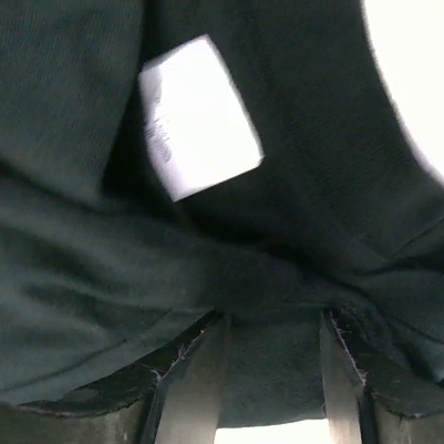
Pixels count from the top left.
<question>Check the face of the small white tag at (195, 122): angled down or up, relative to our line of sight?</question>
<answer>Down</answer>
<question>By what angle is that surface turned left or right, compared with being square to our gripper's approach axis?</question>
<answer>1° left</answer>
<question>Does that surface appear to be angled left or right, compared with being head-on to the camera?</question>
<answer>Left</answer>
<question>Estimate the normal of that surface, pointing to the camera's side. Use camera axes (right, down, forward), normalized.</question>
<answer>(-0.15, 0.53, -0.83)</answer>
